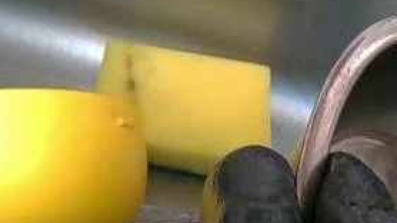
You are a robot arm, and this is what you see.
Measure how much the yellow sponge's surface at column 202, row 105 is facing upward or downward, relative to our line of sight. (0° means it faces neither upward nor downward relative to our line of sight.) Upward by 29 deg
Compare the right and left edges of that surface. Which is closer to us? The left edge
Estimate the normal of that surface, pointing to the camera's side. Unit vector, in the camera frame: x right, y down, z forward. (0.12, -0.47, -0.87)
